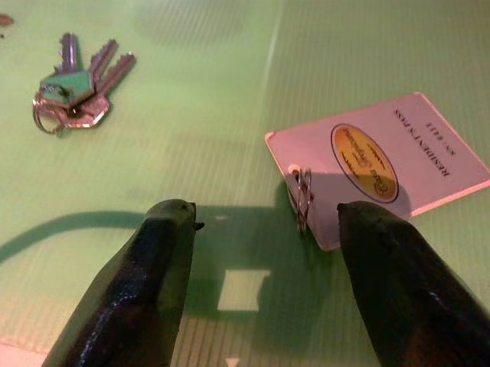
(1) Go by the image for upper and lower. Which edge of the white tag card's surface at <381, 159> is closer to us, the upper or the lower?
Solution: Lower
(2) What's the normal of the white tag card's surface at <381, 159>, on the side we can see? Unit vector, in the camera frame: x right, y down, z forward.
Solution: x=0.07, y=-0.48, z=-0.87
